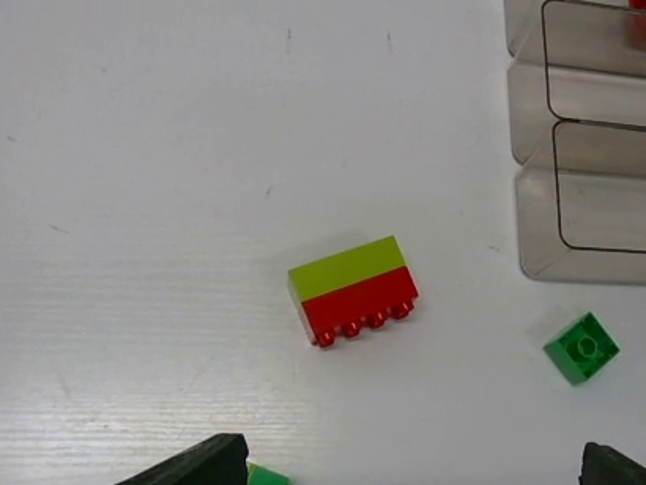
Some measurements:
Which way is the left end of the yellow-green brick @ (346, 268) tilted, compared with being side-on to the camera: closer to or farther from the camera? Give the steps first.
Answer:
Ends: left (292, 288); right (400, 249)
Axis, right to left (right, down, forward): (-0.92, 0.33, -0.19)
Result: closer
